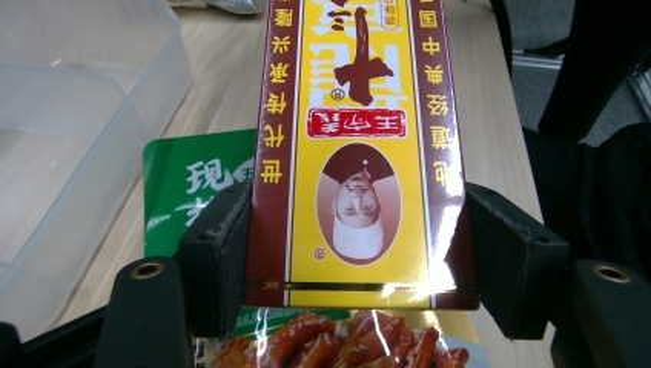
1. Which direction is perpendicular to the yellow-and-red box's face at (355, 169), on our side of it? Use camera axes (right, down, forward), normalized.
(0.00, -0.28, -0.96)
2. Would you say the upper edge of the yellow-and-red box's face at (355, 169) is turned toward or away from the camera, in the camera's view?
Away.
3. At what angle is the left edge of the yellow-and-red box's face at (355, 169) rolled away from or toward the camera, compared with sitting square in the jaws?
0 degrees.
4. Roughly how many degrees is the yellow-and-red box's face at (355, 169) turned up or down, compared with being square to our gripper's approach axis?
35 degrees up.
